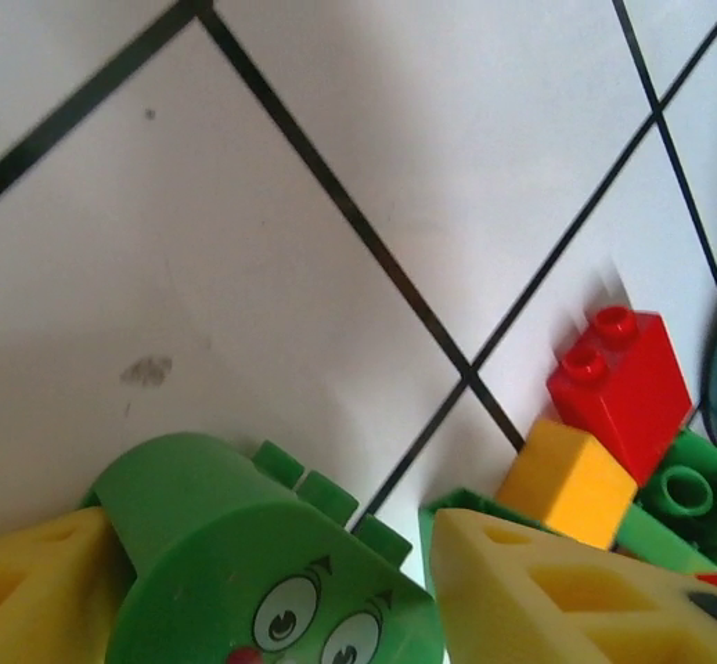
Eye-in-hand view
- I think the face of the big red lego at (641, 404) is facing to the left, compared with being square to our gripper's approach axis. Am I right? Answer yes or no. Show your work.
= Normal (right, down, forward): x=0.58, y=0.12, z=-0.81
Fingers: x=-0.13, y=-0.44, z=0.89
Result: No
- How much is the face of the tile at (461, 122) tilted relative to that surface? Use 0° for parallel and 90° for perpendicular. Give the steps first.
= Normal (right, down, forward): x=0.61, y=0.13, z=-0.78
Other normal: x=0.58, y=0.12, z=-0.81
Result: 2 degrees
